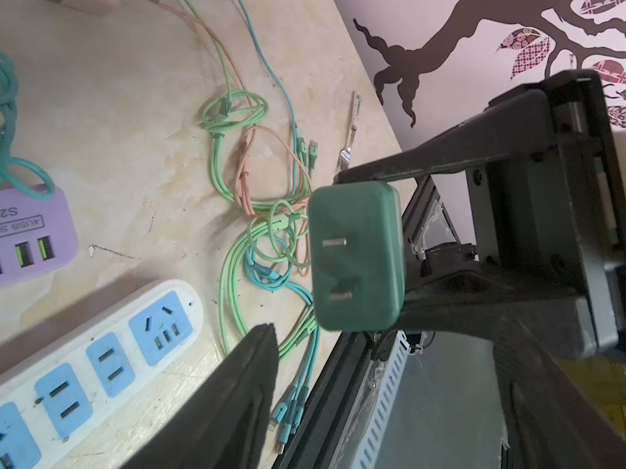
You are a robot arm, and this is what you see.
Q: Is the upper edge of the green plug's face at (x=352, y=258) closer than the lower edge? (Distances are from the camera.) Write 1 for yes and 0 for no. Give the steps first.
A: Normal (right, down, forward): (-0.39, 0.13, -0.91)
Result: 1
